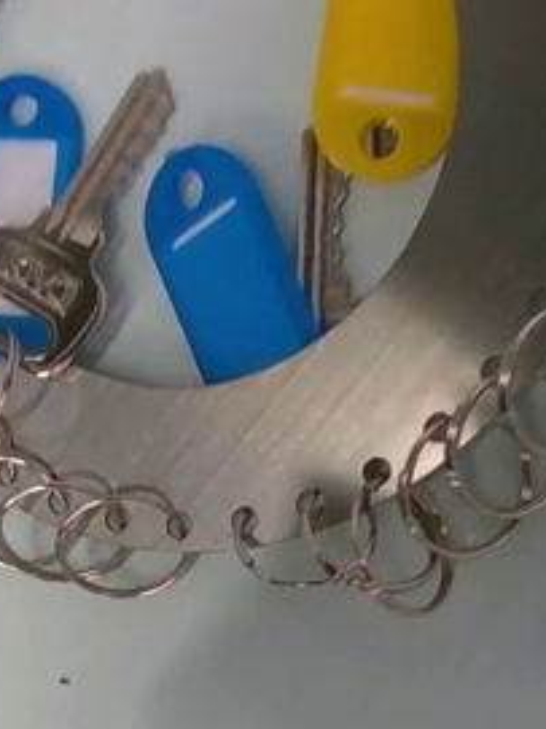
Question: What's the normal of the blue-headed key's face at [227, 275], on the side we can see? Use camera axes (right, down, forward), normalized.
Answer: x=-0.31, y=0.01, z=-0.95

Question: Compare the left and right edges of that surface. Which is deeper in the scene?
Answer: left

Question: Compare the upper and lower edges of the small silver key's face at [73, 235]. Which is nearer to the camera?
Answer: lower

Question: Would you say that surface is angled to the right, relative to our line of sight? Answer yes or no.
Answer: no

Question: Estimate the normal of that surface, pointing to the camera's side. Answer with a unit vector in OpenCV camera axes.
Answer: x=-0.19, y=-0.26, z=-0.95

